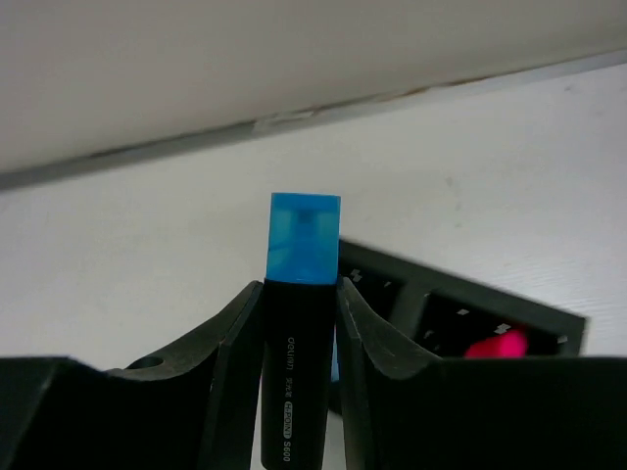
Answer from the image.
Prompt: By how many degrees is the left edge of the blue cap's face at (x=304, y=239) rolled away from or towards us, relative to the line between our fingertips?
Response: away by 1 degree

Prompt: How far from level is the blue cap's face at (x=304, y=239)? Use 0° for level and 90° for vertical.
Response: 25 degrees

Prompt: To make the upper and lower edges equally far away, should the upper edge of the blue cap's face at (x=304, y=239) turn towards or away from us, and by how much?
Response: turn it towards us by 5 degrees

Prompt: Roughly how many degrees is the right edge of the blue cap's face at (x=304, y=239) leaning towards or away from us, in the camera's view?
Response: towards by 4 degrees

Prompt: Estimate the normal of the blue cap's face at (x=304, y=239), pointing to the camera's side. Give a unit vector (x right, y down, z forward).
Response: (-0.04, -0.11, -0.99)

